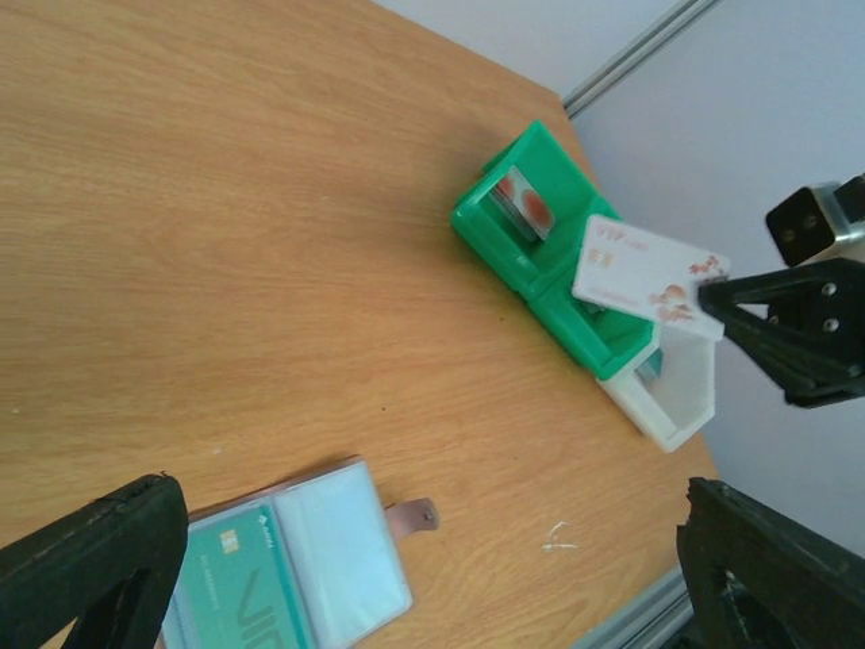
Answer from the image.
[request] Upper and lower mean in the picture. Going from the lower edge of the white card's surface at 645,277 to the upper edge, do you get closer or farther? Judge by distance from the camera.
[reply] Farther.
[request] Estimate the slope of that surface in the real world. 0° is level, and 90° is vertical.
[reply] 37°.
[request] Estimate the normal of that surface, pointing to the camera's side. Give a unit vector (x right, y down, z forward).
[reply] x=0.05, y=-0.34, z=-0.94
